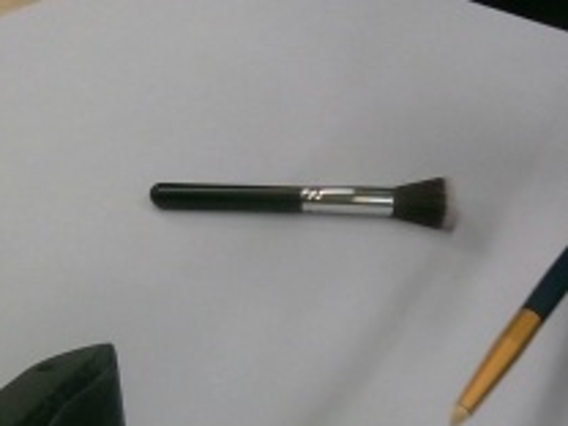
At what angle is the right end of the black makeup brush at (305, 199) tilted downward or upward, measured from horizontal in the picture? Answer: Down by 2 degrees.
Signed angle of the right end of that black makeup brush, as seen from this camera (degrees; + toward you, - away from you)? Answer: -2
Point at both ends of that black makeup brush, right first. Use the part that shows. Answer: (455, 204) and (151, 195)
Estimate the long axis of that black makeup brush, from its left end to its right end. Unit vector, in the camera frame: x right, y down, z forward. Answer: (1.00, 0.02, 0.00)
